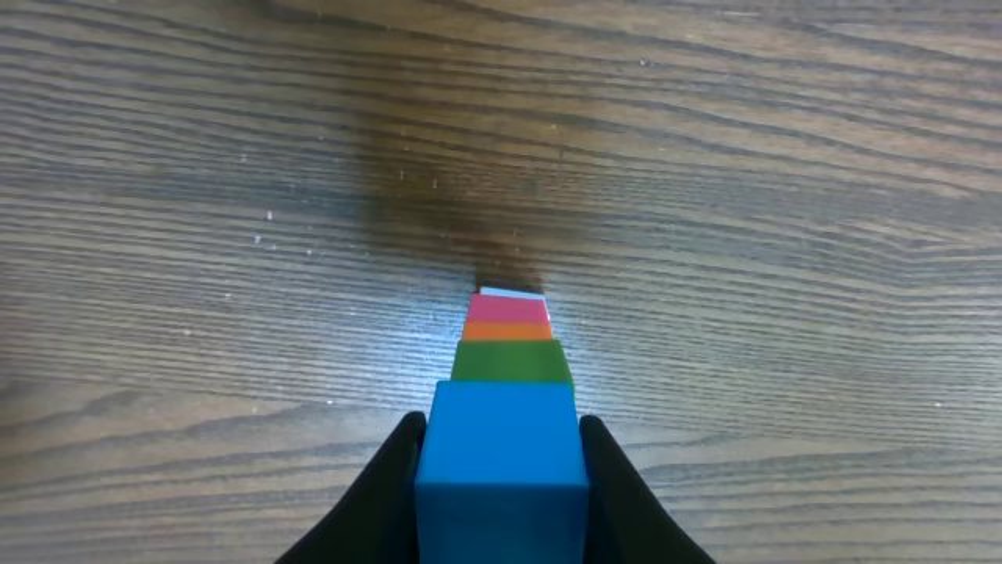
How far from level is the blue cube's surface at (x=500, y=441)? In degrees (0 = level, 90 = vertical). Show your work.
Normal (right, down, forward): (0.03, -0.89, -0.45)
Up: (0.01, 0.22, -0.98)
Result: 75°
